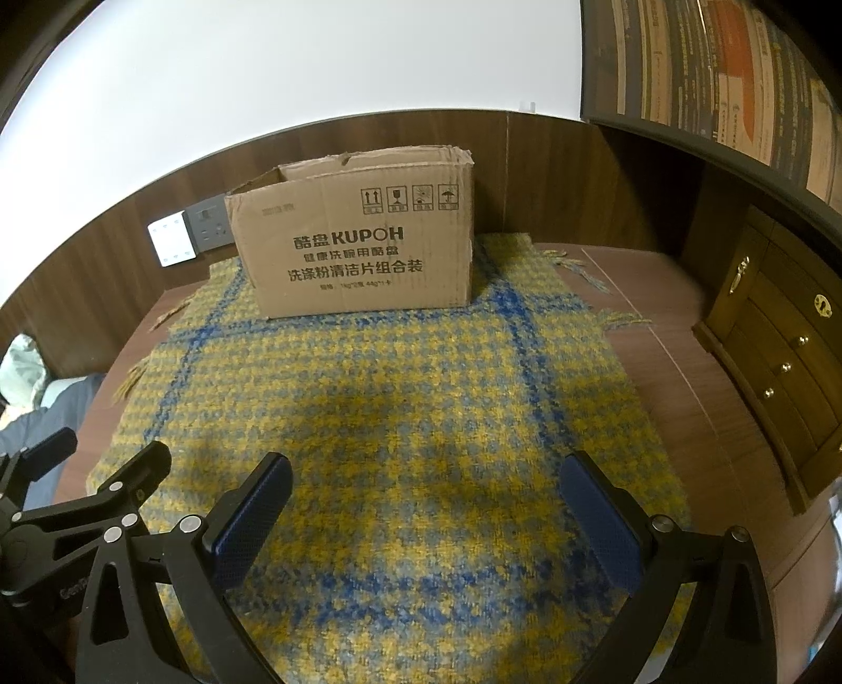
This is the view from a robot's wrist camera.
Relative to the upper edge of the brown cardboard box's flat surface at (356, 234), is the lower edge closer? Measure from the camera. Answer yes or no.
no
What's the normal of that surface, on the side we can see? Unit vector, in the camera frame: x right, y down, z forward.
x=-0.01, y=0.66, z=-0.75
